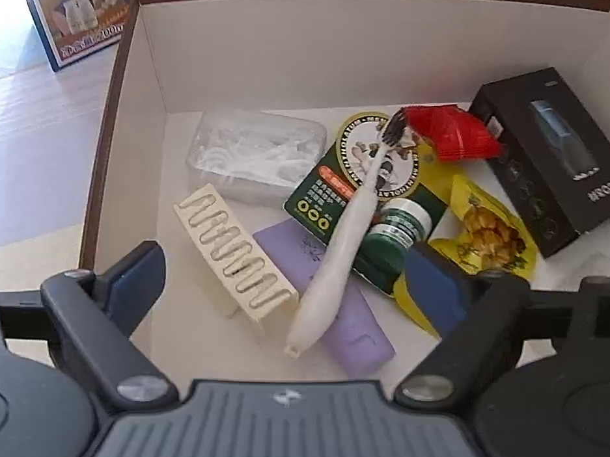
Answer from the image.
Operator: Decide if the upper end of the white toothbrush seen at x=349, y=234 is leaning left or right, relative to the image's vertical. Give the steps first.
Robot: Ends: upper x=398, y=108; lower x=296, y=357
Result: Right
